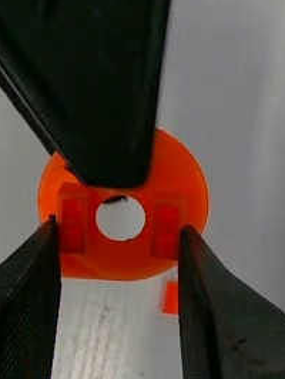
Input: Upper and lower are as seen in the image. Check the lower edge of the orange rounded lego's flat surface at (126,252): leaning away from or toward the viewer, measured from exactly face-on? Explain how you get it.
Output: Normal (right, down, forward): x=0.07, y=0.37, z=-0.93
Result: away
